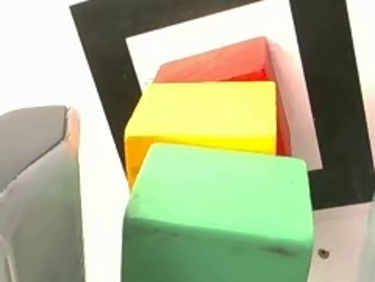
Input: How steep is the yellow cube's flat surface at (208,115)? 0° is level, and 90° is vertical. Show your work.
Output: Normal (right, down, forward): x=-0.07, y=-0.88, z=-0.46
Up: x=-0.11, y=0.40, z=-0.91
Result: 86 degrees.
